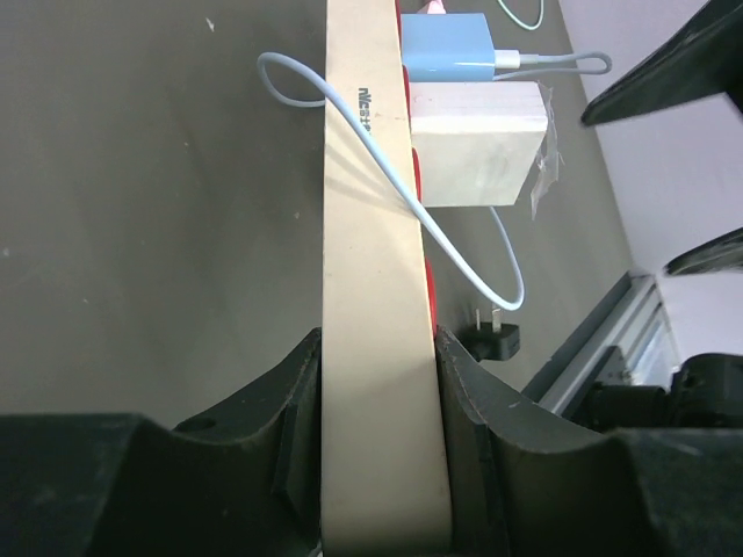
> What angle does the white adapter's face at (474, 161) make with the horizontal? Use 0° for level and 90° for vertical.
75 degrees
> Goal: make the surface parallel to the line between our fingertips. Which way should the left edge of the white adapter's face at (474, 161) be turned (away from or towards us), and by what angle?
Turn it away from us by 3 degrees
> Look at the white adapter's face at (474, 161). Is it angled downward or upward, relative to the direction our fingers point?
Down
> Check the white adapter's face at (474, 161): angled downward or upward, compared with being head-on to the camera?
Down
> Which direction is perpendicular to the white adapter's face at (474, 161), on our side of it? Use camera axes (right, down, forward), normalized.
x=0.05, y=0.87, z=-0.49
